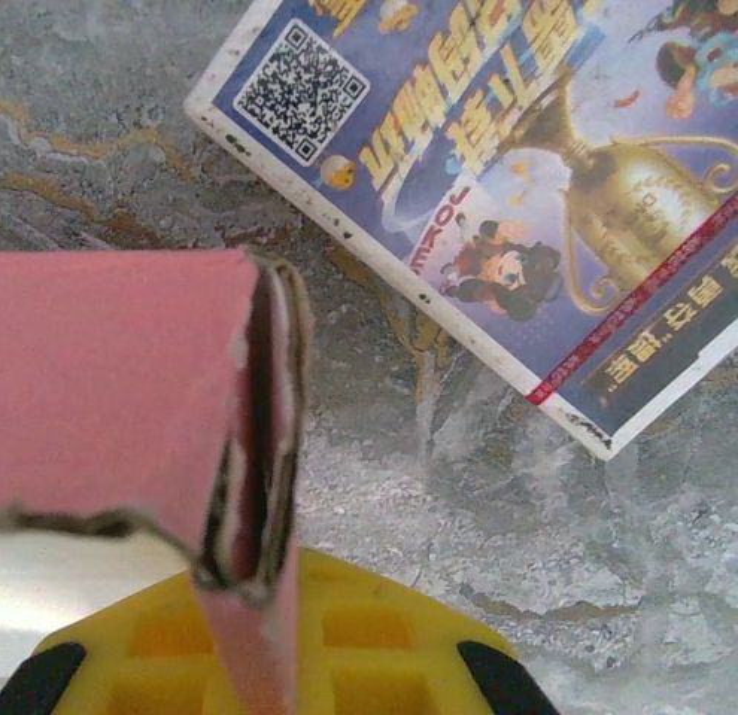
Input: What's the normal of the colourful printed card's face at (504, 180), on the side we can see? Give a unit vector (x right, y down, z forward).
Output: [0.13, 0.33, -0.93]
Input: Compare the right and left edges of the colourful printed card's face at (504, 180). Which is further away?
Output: right
